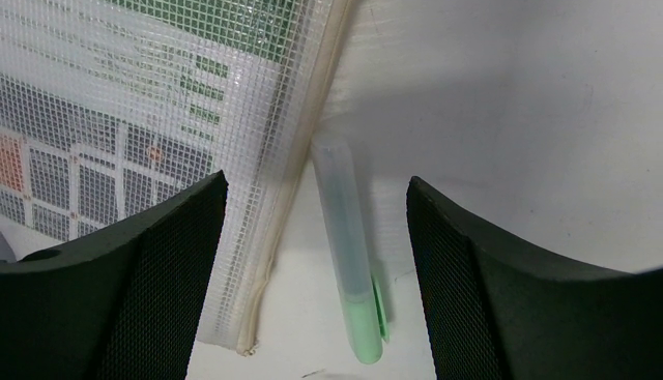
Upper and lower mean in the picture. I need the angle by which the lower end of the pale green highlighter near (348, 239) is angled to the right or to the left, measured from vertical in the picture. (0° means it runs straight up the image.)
11° to the right
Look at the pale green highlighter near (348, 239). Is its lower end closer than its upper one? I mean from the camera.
No
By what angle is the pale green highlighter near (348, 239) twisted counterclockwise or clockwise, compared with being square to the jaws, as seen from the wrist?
12° counterclockwise
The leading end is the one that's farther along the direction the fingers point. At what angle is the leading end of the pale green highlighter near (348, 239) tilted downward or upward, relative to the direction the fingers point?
59° upward
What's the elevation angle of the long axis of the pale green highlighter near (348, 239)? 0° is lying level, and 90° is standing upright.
2°
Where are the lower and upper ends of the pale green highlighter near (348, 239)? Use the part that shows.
(372, 363) and (327, 130)
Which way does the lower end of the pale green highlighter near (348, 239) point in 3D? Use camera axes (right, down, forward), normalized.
(0.18, 0.88, 0.44)
